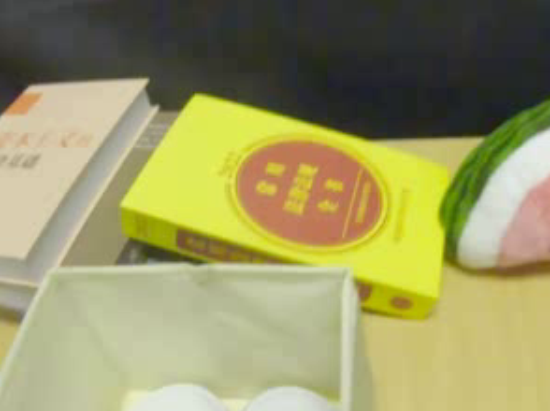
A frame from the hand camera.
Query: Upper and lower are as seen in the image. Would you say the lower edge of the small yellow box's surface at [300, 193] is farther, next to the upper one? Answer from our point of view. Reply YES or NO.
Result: NO
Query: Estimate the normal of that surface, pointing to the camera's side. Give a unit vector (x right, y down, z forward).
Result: (0.14, -0.65, -0.75)
